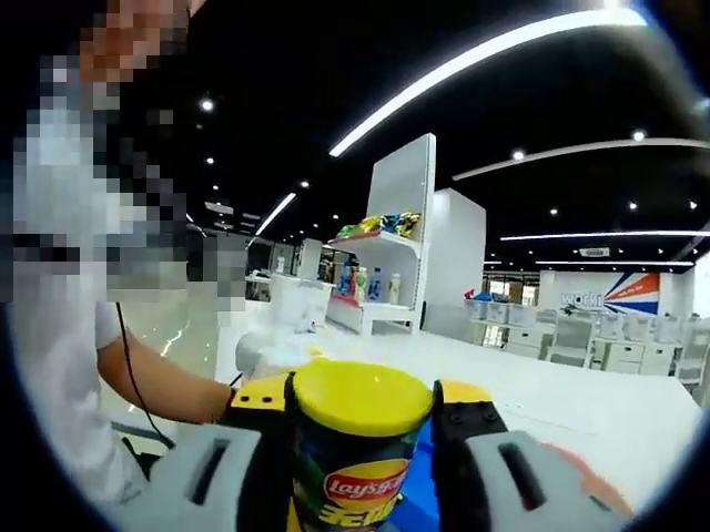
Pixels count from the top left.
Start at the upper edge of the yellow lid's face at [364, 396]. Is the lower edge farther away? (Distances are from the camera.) no
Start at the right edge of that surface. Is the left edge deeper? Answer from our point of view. no
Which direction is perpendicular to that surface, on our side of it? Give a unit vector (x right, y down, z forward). [0.11, -0.99, -0.12]
